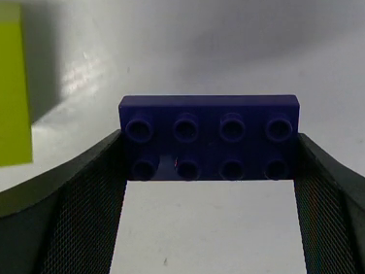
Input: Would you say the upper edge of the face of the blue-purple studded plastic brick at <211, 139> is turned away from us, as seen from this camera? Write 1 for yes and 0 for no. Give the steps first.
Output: Normal (right, down, forward): (-0.11, 0.37, -0.92)
Result: 0
